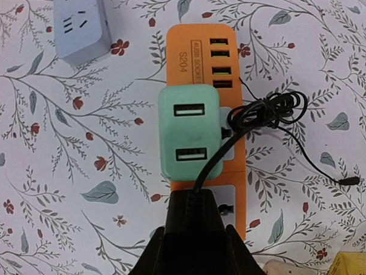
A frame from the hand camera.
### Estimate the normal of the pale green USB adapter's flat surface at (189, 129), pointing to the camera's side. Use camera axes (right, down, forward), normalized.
[0.03, 0.01, -1.00]

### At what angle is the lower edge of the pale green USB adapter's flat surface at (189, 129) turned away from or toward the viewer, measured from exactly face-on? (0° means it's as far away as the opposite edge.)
2 degrees toward

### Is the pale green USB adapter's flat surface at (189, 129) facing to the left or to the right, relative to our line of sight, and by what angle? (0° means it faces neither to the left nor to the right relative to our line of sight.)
3 degrees right

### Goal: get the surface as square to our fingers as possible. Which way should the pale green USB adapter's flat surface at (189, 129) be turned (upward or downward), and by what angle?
Turn it 27 degrees down

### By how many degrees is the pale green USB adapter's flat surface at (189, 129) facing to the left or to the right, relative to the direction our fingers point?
5 degrees right

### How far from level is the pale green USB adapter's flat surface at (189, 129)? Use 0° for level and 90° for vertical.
3 degrees

